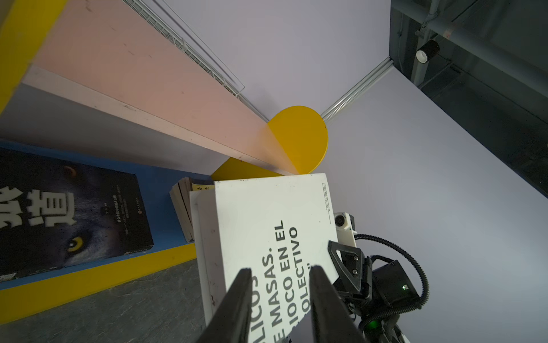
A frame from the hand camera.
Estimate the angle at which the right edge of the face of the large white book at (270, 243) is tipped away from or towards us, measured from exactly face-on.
45° away
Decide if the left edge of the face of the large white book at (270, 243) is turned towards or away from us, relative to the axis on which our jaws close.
Towards
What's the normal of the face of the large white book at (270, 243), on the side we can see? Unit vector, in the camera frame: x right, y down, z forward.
(0.72, -0.19, -0.66)
